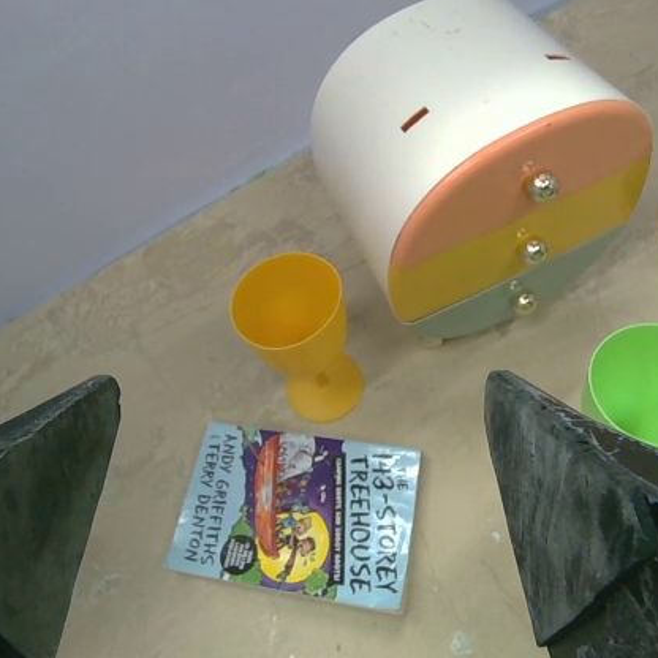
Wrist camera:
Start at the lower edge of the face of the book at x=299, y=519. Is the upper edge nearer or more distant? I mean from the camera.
more distant

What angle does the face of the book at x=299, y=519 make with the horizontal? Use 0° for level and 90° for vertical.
3 degrees

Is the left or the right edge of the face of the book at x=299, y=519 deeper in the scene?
the left edge

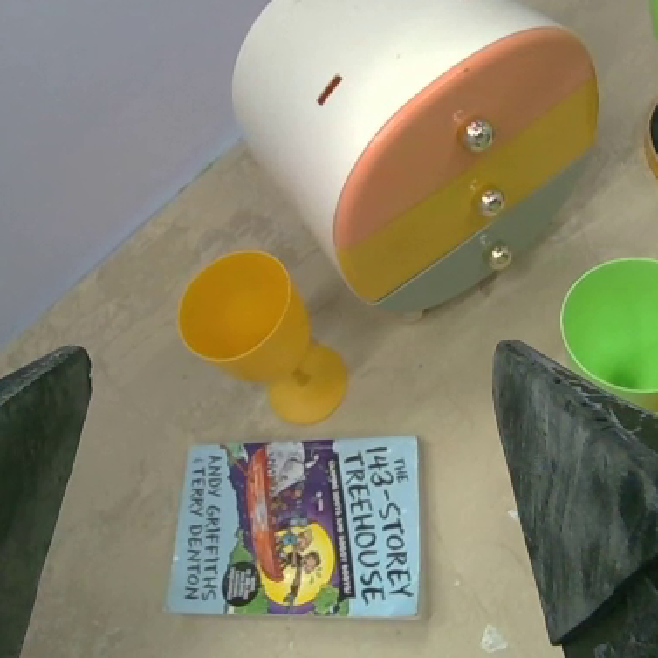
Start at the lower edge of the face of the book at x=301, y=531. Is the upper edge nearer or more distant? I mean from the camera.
more distant

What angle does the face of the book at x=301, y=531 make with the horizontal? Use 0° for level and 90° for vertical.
3 degrees

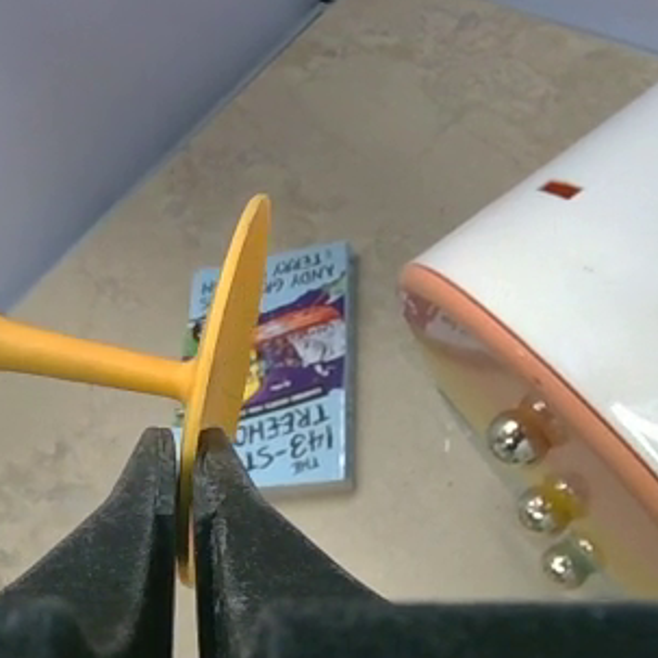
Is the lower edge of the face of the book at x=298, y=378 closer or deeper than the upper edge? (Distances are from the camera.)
closer

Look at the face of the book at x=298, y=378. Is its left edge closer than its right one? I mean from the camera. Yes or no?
no

